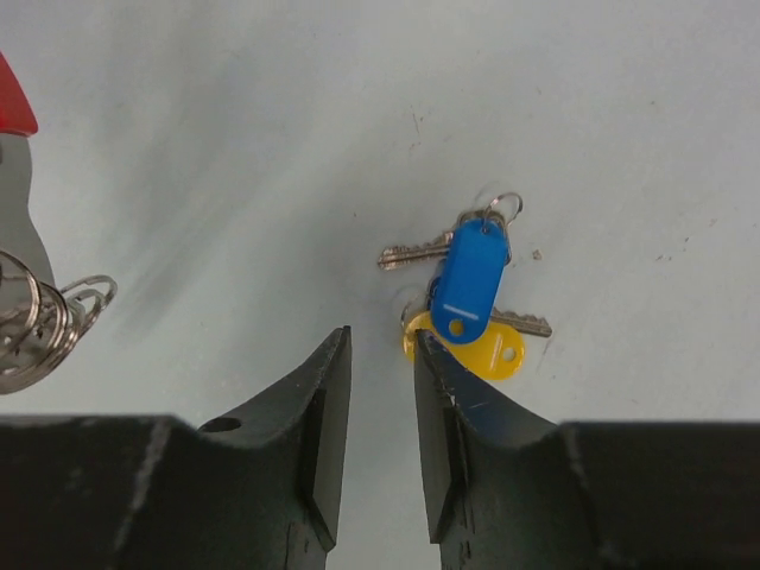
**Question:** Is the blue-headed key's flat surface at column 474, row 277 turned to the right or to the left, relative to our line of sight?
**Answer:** To the right

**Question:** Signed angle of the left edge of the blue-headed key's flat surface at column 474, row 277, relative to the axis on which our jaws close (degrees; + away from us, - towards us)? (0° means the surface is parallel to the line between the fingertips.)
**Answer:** -16

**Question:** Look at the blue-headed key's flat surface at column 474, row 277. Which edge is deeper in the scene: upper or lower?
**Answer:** The upper edge

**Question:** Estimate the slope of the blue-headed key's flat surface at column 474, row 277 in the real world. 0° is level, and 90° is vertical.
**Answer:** 9 degrees

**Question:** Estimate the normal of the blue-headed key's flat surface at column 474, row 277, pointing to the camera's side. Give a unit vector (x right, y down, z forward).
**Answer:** x=0.26, y=-0.18, z=-0.95

